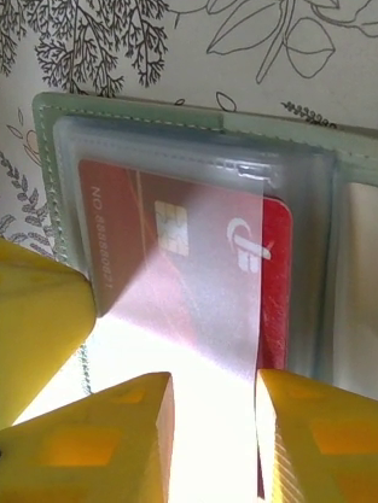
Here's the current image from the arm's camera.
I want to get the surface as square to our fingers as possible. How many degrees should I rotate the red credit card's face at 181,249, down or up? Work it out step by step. Normal (right, down, forward): [-0.62, 0.39, -0.68]
Fingers: [0.03, -0.49, 0.87]
Result: Turn it down by 1°.
